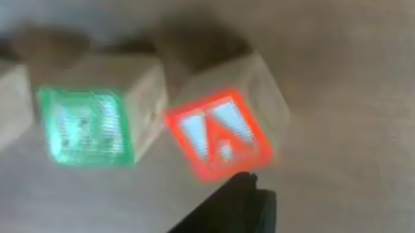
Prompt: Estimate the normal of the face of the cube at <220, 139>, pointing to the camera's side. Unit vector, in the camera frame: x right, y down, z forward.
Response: (-0.26, 0.45, -0.85)

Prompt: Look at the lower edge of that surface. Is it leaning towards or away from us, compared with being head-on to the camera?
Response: Away

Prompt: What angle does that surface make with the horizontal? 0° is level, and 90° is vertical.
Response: 5 deg

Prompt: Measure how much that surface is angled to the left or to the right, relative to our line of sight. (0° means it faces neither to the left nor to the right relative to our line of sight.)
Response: Left by 15 deg

